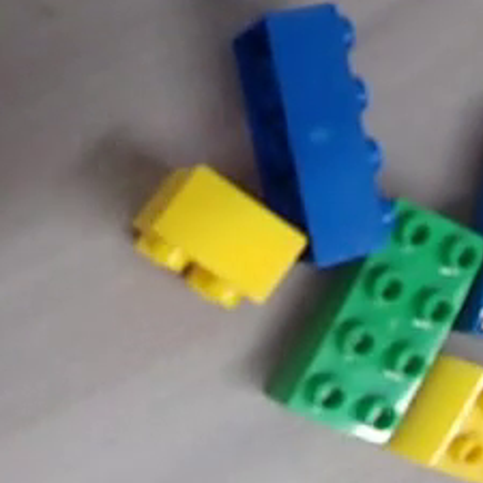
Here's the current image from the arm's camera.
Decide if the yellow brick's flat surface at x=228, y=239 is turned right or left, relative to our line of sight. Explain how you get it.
Normal (right, down, forward): x=0.25, y=0.07, z=-0.97
Result: Right.
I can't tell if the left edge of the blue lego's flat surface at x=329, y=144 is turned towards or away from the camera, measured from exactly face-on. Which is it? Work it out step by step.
Normal (right, down, forward): x=0.27, y=0.06, z=-0.96
Result: Towards.
